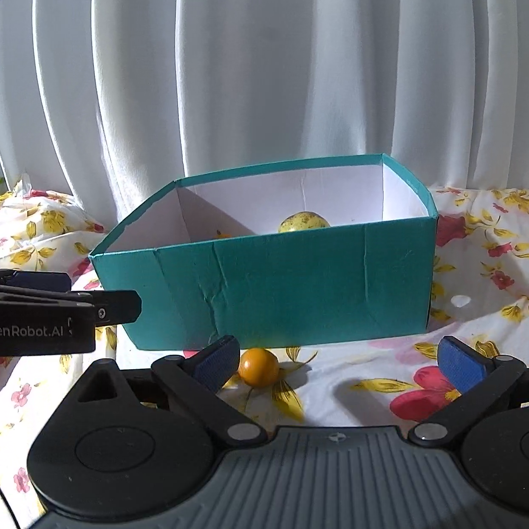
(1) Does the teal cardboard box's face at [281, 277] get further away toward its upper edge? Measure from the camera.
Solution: no
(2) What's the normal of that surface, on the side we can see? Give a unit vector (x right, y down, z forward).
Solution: (-0.13, 0.53, -0.84)
